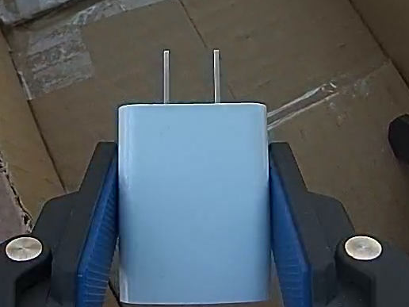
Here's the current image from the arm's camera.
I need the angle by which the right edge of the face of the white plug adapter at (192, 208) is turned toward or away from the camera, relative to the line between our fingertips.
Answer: 0 deg
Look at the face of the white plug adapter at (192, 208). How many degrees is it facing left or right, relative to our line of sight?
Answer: right by 1 deg
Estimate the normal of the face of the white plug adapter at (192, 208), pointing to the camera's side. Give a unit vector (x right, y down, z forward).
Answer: x=0.04, y=-0.05, z=-1.00
